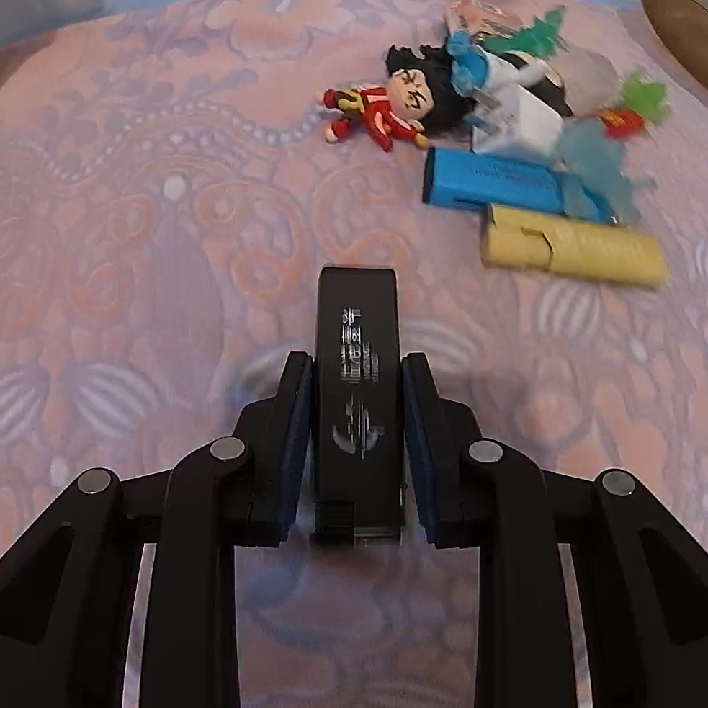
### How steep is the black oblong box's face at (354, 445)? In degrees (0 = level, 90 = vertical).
5°

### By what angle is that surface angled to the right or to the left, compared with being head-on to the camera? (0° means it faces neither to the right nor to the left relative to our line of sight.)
0°

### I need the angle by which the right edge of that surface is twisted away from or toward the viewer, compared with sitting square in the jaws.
toward the viewer by 1°

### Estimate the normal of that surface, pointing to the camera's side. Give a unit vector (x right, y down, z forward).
x=0.01, y=-0.30, z=-0.95

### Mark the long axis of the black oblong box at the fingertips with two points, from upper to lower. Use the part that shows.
(353, 266) and (358, 545)

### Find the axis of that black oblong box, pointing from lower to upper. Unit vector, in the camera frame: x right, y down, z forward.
x=-0.02, y=-0.94, z=0.34

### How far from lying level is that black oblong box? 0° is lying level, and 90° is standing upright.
2°

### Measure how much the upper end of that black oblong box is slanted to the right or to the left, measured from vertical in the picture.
to the left by 1°

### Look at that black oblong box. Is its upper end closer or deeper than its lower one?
deeper

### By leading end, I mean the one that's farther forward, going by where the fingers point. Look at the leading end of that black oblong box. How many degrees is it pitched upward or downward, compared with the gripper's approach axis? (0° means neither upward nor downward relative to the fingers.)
upward by 42°

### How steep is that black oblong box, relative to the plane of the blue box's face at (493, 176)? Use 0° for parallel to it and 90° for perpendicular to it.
2°

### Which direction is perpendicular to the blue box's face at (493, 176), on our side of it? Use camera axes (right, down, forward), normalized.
x=0.04, y=-0.30, z=-0.95

